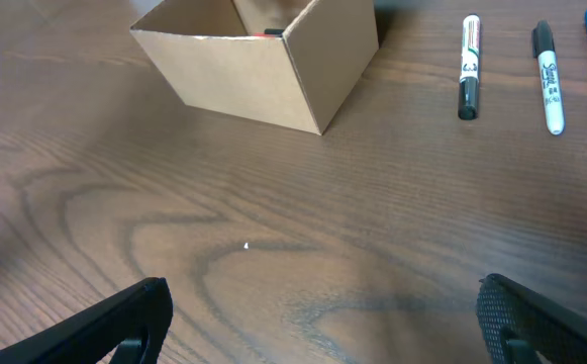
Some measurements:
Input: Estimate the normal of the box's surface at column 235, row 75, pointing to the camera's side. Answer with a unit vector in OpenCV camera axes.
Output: [-0.48, 0.81, -0.34]
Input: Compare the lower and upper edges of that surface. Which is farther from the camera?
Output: The lower edge
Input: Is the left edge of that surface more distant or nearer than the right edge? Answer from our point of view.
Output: More distant
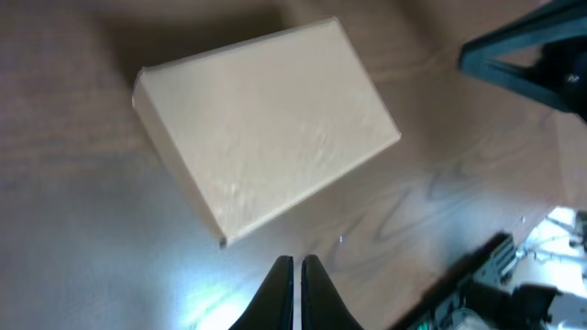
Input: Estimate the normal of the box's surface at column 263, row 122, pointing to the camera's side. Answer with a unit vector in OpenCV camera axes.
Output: [0.49, -0.03, -0.87]
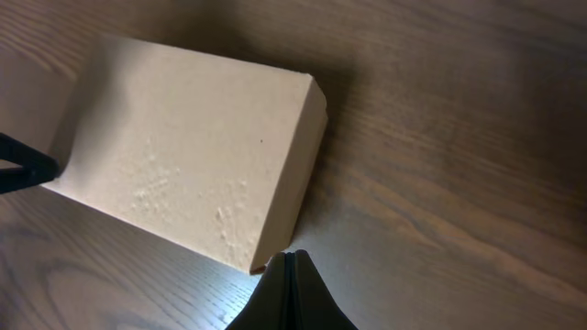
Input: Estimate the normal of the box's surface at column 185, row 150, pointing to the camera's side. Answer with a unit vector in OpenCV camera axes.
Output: [-0.20, -0.19, -0.96]
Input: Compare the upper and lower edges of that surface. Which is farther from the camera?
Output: The upper edge
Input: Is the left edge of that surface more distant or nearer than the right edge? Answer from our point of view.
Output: More distant
